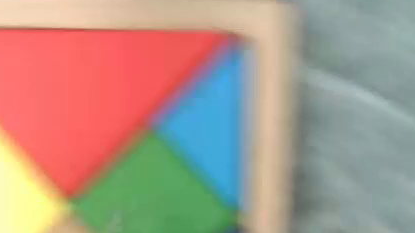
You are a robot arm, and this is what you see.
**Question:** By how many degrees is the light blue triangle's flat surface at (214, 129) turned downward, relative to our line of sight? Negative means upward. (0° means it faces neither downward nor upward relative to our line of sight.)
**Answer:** -5

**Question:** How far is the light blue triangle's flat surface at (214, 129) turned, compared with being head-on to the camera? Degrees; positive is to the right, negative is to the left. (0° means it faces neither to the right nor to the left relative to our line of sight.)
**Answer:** 9

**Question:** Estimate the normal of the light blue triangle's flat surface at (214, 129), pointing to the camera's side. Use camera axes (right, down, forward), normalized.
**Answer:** [0.14, -0.11, -0.98]

